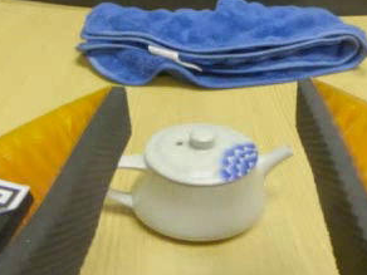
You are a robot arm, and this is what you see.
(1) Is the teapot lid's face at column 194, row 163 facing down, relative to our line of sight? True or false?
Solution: False
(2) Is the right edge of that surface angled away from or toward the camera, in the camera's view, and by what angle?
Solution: 1 deg away
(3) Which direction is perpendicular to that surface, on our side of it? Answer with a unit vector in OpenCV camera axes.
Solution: [0.00, -0.64, -0.77]
